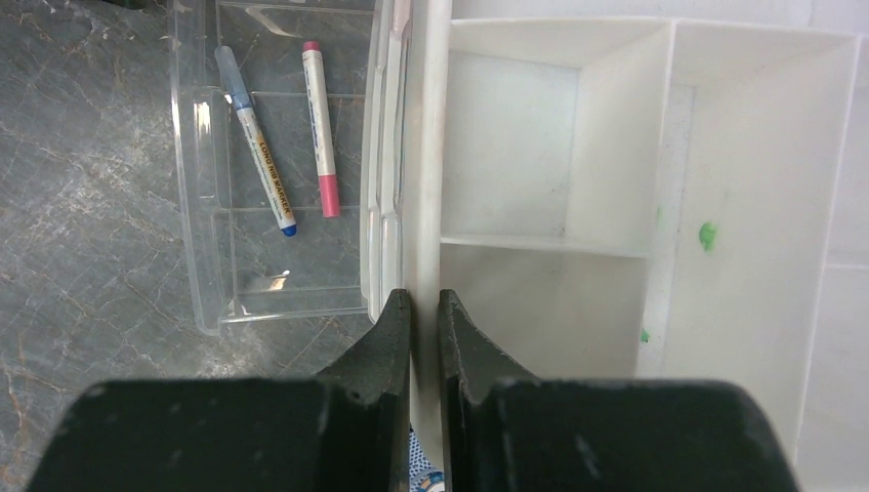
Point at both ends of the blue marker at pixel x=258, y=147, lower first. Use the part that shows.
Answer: x=292, y=235 and x=219, y=46
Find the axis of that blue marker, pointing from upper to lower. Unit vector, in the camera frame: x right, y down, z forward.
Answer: x=0.29, y=0.93, z=0.22
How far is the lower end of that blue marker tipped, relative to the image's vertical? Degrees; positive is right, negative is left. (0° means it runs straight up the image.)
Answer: 21
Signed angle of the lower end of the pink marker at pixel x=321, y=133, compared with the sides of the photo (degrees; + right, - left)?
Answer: 7
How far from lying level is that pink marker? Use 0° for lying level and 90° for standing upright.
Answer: 1°
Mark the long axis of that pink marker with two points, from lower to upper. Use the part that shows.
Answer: x=332, y=217 and x=310, y=41
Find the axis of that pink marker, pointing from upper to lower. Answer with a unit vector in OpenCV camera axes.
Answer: x=0.10, y=0.99, z=0.12
